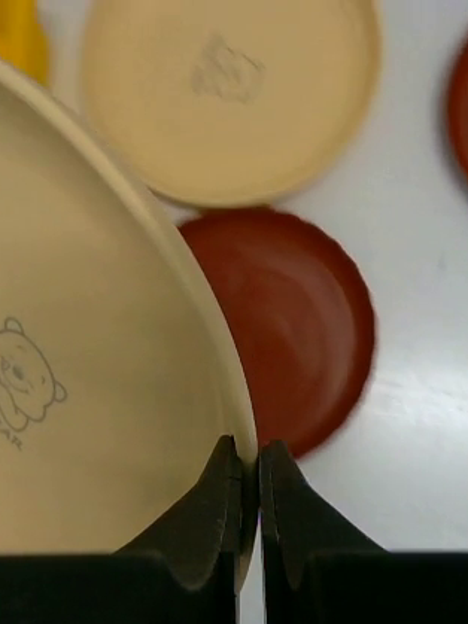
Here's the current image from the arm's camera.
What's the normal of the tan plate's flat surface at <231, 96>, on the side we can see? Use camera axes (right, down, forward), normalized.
[-0.15, -0.11, -0.98]

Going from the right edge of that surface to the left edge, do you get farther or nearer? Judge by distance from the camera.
Farther.

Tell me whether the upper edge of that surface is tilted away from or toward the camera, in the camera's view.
Away.

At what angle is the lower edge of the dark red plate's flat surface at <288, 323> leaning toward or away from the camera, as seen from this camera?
5 degrees toward.

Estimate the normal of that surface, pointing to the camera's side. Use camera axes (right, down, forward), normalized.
[-0.14, -0.11, -0.98]

